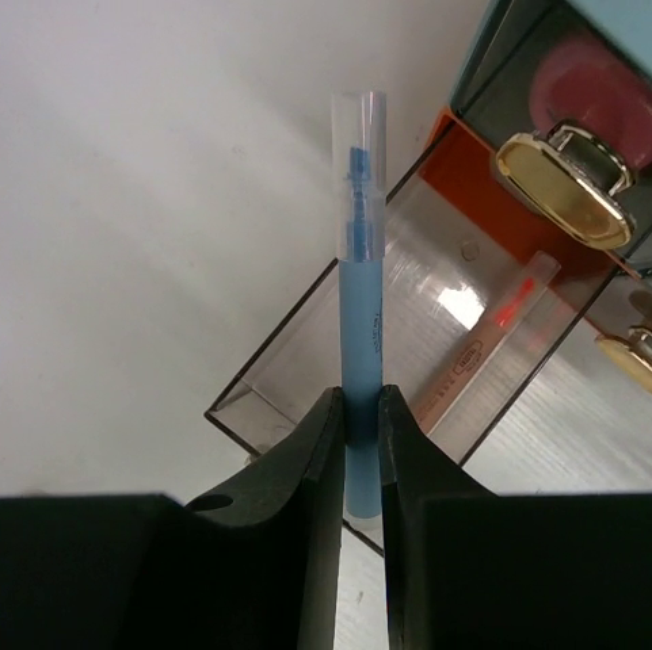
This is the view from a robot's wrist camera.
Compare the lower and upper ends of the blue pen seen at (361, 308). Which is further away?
lower
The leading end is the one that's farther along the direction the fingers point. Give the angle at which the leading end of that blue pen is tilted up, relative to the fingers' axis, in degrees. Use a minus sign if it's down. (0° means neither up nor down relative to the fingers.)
54
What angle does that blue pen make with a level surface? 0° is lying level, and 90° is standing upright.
14°
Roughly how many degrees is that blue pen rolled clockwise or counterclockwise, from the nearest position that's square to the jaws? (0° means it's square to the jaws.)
clockwise by 1°
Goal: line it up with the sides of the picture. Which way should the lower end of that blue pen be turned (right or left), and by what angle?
0°
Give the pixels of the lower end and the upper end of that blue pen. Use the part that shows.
(362, 519) and (360, 91)
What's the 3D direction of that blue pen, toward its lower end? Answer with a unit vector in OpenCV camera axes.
x=0.02, y=0.97, z=0.24
